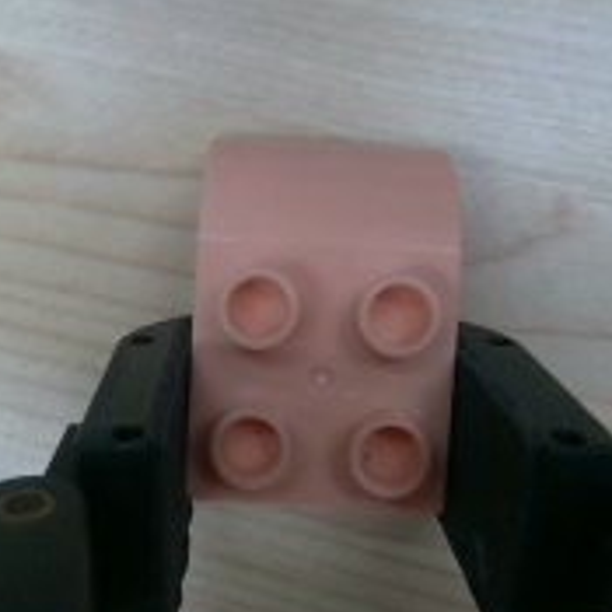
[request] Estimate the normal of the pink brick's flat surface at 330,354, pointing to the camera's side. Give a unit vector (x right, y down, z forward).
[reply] x=0.05, y=0.14, z=-0.99
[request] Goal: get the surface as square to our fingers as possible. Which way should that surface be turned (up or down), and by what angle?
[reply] Turn it down by 6 degrees.
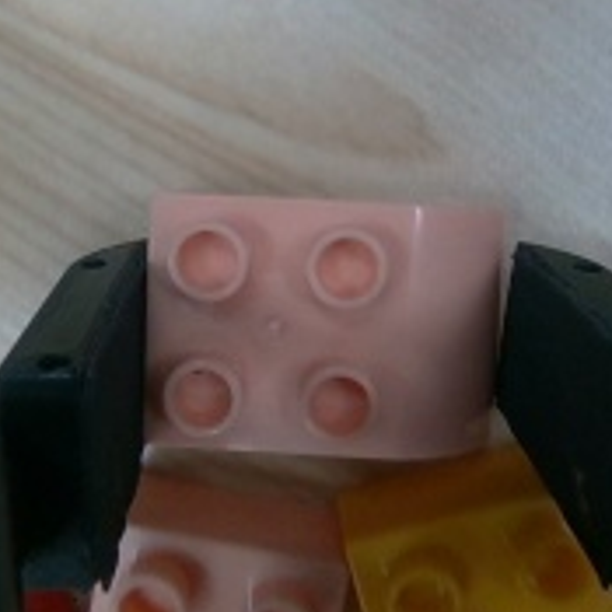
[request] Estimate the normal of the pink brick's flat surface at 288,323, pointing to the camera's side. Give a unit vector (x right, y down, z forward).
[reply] x=-0.02, y=0.13, z=-0.99
